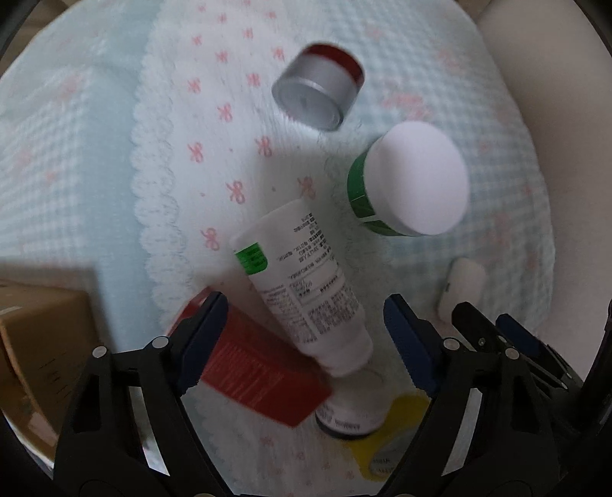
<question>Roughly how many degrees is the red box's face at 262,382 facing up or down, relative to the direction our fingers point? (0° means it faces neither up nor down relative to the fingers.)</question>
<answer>18 deg up</answer>
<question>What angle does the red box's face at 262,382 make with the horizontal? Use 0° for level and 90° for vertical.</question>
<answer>4 deg</answer>
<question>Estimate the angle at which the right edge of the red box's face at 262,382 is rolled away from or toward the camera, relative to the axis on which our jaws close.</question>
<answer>12 deg away from the camera</answer>
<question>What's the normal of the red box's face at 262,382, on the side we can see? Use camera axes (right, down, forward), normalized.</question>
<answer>x=0.22, y=0.00, z=-0.98</answer>
